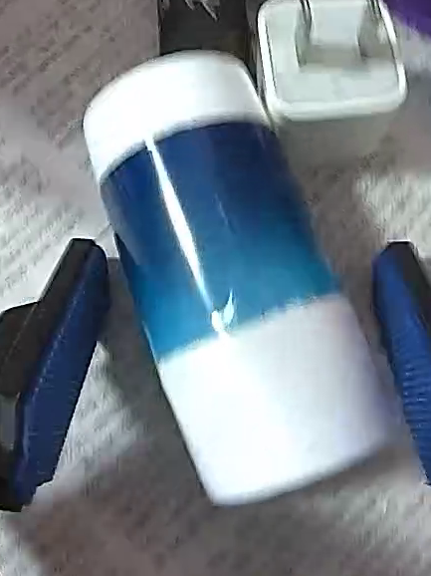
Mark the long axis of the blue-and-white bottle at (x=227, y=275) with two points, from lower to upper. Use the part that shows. (x=308, y=485) and (x=151, y=60)
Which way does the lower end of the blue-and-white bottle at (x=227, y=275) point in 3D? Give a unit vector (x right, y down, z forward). (0.33, 0.93, -0.16)
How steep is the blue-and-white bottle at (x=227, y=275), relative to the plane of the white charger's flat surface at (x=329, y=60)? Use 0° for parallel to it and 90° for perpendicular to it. 0 deg
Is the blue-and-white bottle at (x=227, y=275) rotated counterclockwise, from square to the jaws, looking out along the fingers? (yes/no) Yes
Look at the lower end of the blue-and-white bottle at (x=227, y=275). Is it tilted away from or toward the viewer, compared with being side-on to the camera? Toward the viewer
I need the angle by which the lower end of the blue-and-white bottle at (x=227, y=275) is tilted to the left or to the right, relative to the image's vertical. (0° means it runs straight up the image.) To the right by 20 deg
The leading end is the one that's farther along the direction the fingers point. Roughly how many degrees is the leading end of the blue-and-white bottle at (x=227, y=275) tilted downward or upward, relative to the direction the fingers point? Upward by 48 deg
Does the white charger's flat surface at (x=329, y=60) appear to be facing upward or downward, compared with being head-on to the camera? Upward
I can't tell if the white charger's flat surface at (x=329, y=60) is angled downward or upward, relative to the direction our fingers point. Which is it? Upward
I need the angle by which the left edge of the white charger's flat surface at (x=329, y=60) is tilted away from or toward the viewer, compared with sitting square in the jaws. Away from the viewer by 2 deg
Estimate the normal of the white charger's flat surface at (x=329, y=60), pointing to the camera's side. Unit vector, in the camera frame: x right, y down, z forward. (-0.07, -0.16, -0.99)
